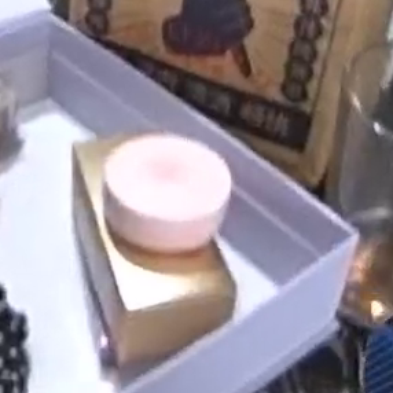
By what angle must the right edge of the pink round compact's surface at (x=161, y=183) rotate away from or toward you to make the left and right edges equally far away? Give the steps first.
Normal (right, down, forward): x=0.11, y=-0.72, z=-0.69
Result: turn it toward me by 7 degrees
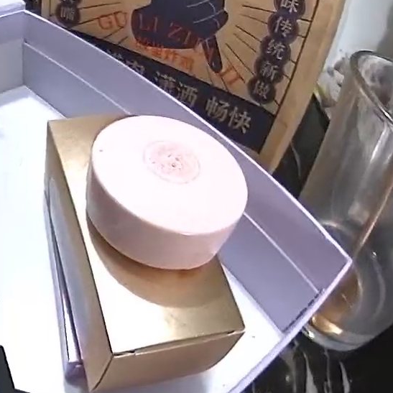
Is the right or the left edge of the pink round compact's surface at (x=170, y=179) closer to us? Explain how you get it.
Normal (right, down, forward): x=0.31, y=-0.65, z=-0.69
Result: the left edge
